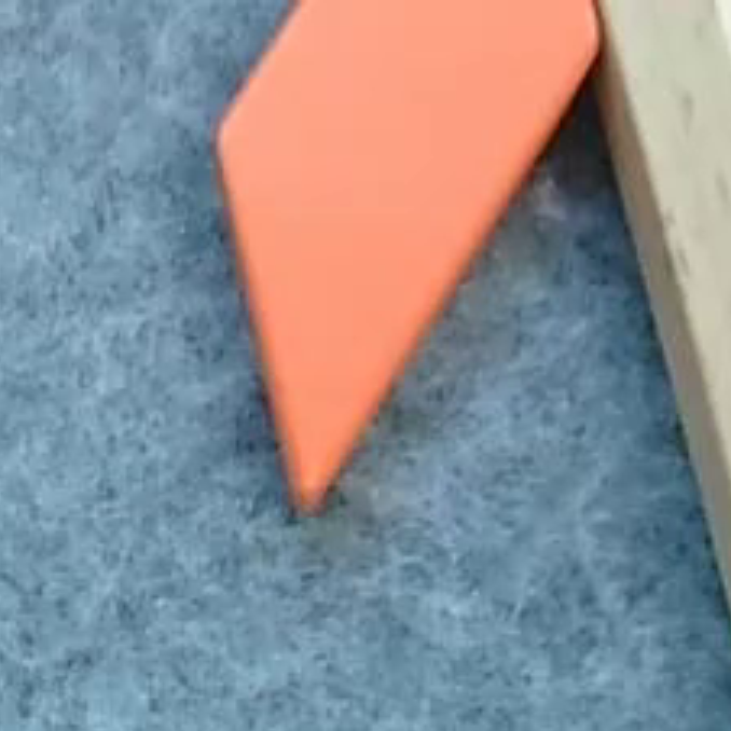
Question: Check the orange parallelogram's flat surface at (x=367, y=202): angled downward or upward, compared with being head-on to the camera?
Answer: Up

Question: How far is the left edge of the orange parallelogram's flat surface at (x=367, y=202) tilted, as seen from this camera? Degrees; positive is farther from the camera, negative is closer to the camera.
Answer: -3

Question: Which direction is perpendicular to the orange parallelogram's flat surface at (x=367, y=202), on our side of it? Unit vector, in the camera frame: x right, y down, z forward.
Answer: x=0.05, y=-0.34, z=-0.94

